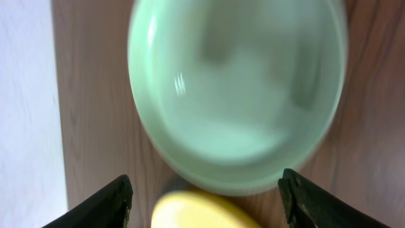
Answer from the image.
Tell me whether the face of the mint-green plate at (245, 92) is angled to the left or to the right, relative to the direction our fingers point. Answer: Left.
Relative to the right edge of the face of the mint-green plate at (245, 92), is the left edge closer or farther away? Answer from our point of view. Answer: Farther away.
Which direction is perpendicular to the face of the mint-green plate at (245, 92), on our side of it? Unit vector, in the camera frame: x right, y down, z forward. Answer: x=-0.58, y=0.19, z=-0.79
